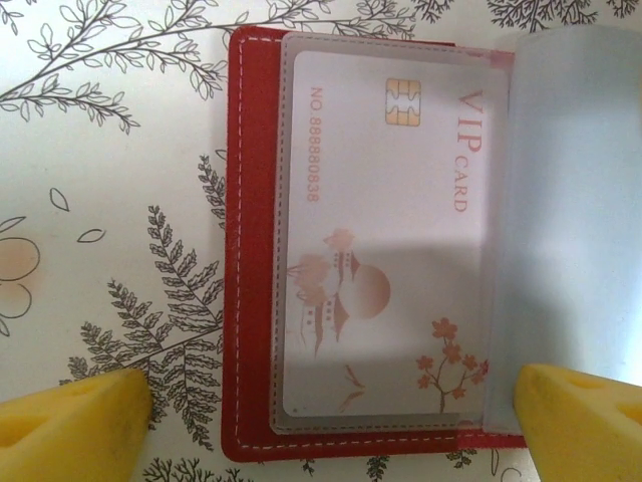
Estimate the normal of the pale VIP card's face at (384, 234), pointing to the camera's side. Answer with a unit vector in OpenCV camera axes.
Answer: (0.06, -0.07, -1.00)
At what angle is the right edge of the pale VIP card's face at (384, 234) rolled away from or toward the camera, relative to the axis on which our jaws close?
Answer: 5° away
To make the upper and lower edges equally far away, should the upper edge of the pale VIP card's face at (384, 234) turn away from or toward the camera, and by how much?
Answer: turn it 5° toward the camera
